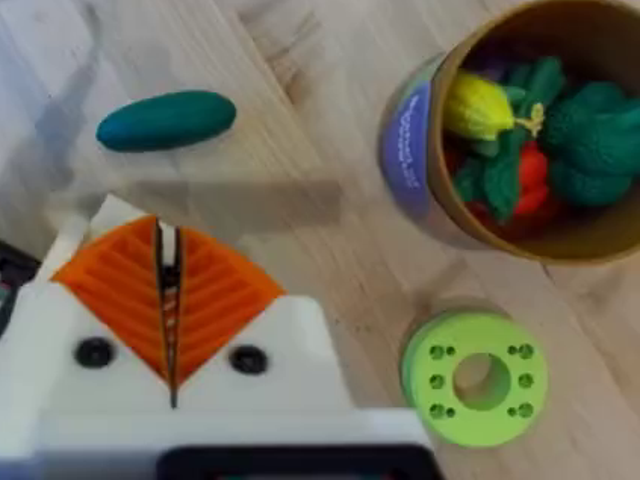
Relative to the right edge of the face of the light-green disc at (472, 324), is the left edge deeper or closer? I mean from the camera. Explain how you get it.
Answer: Normal (right, down, forward): [0.27, 0.08, -0.96]
Result: Closer.
